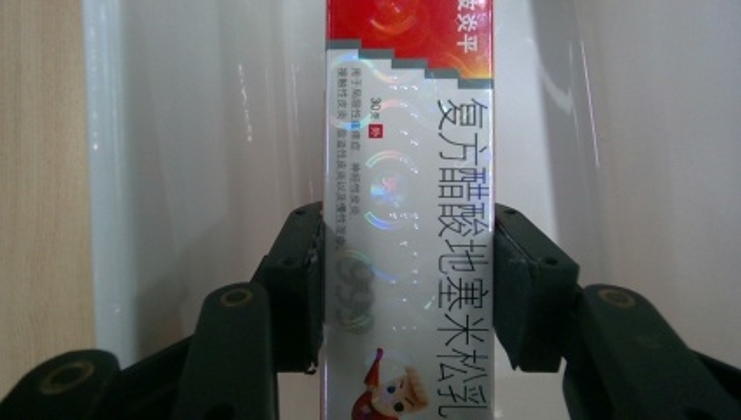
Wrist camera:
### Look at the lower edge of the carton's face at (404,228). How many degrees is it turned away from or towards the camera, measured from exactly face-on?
0°

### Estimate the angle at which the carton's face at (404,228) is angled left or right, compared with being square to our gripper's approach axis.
left by 3°

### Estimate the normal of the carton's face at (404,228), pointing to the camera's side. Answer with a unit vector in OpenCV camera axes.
[-0.03, -0.05, -1.00]

